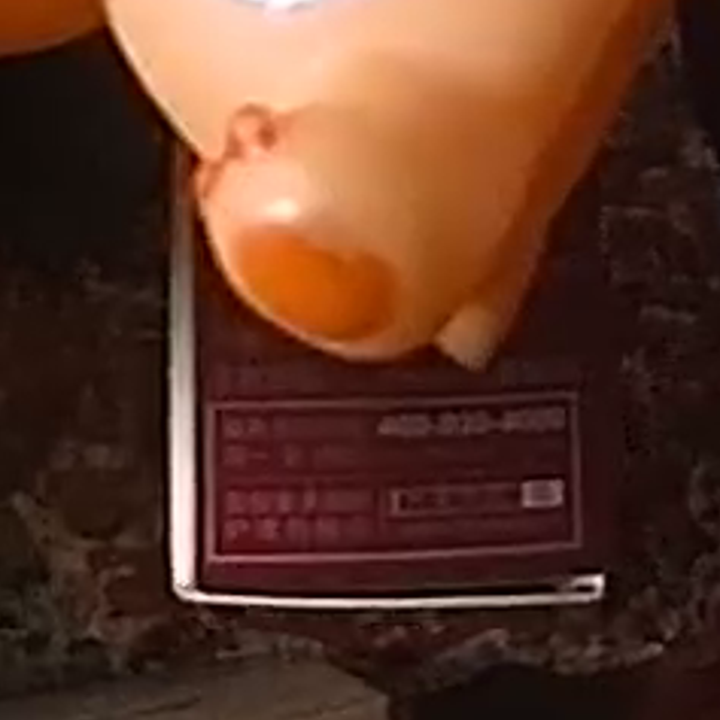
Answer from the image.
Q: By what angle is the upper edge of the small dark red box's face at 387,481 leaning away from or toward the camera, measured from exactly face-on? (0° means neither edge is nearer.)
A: 1 degree away
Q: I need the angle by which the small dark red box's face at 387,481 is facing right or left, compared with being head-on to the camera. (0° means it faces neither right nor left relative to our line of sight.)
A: 7 degrees right
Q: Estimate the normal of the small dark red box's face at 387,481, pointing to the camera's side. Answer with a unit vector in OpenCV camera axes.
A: (0.10, -0.08, -0.99)
